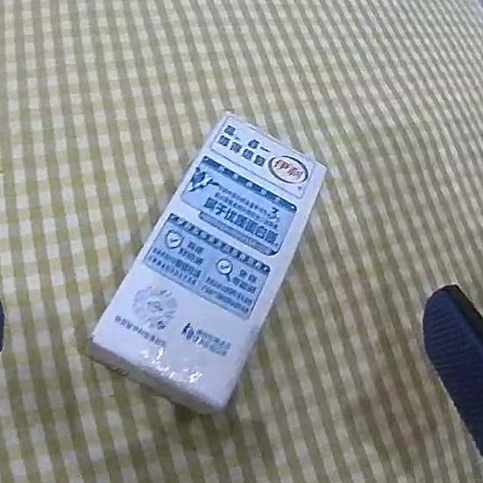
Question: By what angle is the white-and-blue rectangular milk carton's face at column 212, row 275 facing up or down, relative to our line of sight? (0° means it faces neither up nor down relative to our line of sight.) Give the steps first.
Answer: Normal (right, down, forward): [0.33, -0.35, -0.88]
Result: up by 18°

